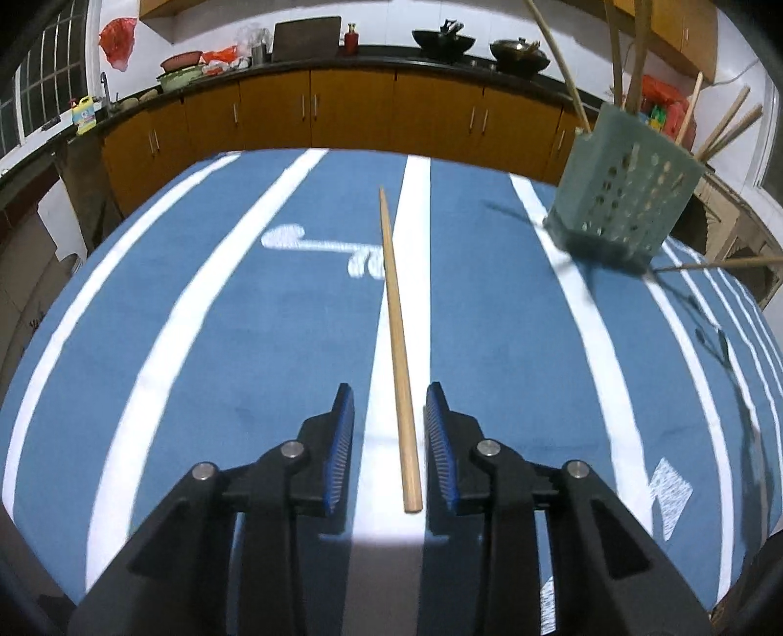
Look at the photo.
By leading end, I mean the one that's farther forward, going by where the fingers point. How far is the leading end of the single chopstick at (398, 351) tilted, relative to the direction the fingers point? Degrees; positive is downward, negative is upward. -34
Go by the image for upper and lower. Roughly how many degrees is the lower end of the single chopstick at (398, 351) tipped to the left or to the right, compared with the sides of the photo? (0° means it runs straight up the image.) right by 6 deg
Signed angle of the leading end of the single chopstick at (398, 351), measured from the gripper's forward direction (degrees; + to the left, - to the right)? 5
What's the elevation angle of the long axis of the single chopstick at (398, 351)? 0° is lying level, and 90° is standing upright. 0 deg
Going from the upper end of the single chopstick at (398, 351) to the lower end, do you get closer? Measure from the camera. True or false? true
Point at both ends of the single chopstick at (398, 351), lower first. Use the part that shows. (414, 513) and (381, 187)
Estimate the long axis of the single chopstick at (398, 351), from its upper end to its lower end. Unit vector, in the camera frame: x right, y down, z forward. [0.07, 0.76, -0.65]
